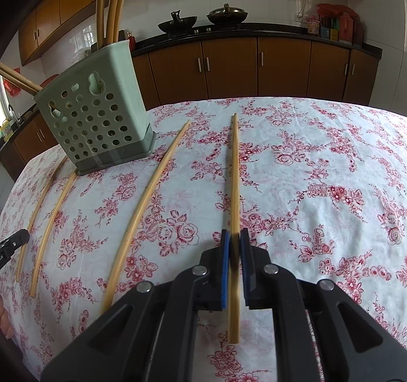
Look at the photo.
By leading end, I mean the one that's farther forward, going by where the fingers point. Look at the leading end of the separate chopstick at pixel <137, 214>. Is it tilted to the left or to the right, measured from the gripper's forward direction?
to the right

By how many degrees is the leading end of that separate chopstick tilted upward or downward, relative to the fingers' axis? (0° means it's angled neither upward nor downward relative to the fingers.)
upward by 37°

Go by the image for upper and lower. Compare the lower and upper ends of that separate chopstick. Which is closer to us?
the lower end

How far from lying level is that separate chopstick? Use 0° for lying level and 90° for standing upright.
1°

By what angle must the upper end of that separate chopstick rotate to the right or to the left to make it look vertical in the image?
turn it to the left by 24°

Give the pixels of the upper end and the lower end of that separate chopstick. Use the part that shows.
<189, 120> and <104, 314>

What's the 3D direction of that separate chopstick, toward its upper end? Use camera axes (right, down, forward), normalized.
x=0.24, y=-0.77, z=0.59

